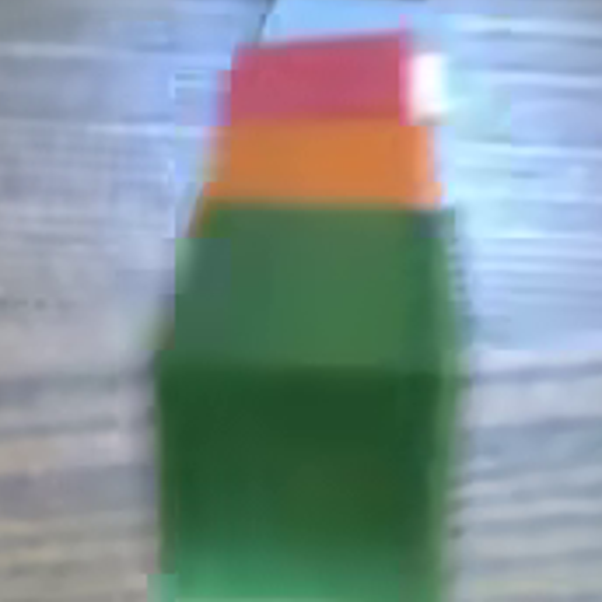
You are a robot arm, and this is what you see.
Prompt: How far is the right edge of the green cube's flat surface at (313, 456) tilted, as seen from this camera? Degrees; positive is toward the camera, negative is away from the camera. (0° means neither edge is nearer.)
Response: 7

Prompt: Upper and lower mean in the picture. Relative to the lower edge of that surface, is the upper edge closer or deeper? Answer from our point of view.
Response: closer

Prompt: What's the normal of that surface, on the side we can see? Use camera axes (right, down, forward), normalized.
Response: [-0.11, 0.44, -0.89]

